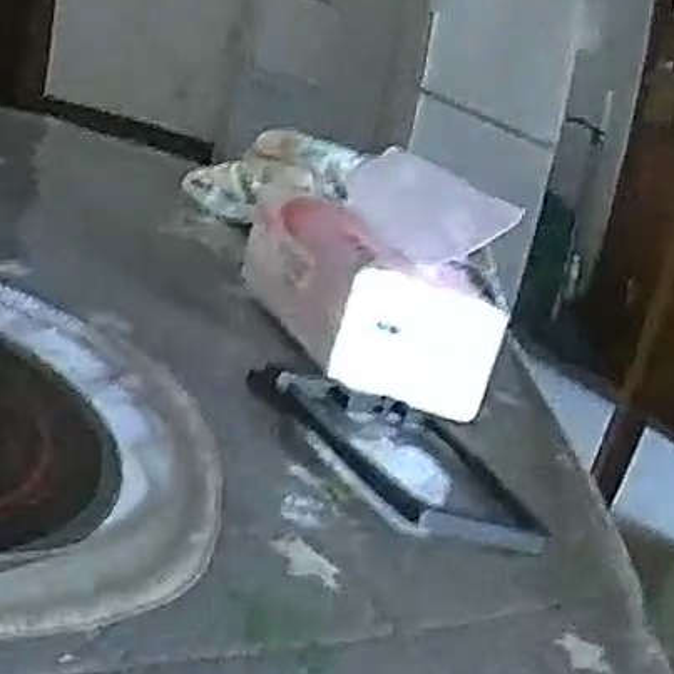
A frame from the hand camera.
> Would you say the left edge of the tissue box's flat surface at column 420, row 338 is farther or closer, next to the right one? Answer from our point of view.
closer
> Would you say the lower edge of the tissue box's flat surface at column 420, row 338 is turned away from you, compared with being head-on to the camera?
yes
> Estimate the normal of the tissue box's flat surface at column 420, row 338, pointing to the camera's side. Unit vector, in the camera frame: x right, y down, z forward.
[0.39, 0.24, -0.89]
